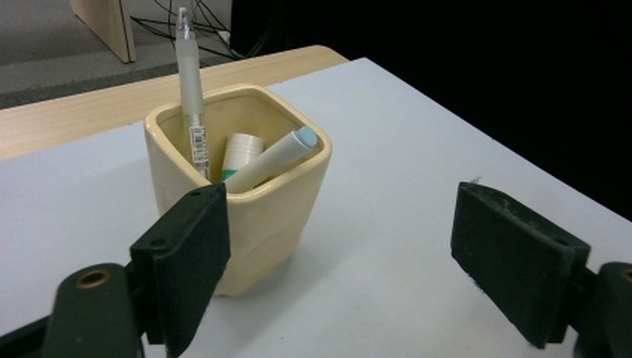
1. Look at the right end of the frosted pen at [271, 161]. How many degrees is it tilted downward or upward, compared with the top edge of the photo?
Upward by 34°
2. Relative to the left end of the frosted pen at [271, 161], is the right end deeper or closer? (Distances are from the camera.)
Closer
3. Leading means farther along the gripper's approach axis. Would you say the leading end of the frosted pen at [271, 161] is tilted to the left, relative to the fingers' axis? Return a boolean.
True
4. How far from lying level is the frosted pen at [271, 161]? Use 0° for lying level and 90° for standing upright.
58°
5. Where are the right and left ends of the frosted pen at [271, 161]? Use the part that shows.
[314, 132] and [227, 192]
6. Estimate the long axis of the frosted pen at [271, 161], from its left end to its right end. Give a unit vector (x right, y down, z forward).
[0.69, -0.39, -0.61]
